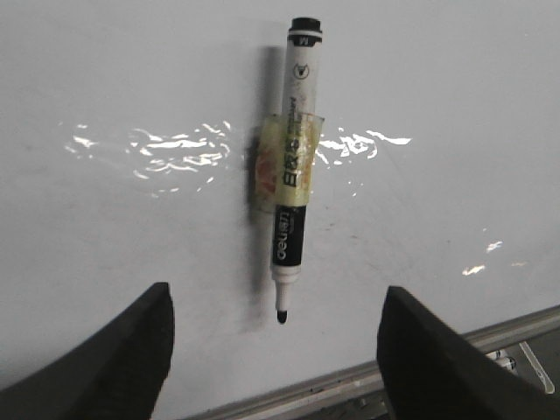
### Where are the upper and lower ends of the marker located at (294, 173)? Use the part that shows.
(306, 17) and (282, 323)

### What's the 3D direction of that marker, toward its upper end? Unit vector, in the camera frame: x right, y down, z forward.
(0.08, -0.99, -0.13)

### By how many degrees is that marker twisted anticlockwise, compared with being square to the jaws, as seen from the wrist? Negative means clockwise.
-2

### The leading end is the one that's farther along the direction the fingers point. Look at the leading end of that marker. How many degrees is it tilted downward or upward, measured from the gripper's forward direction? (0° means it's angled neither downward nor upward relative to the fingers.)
Upward by 75°.

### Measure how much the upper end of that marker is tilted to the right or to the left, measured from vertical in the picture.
To the right by 5°.

